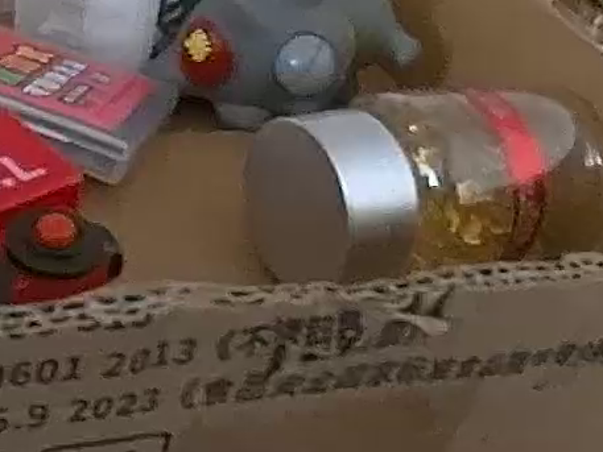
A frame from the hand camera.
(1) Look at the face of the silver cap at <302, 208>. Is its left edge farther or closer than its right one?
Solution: farther
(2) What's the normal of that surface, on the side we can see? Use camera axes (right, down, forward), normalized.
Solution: x=-0.77, y=0.15, z=-0.61
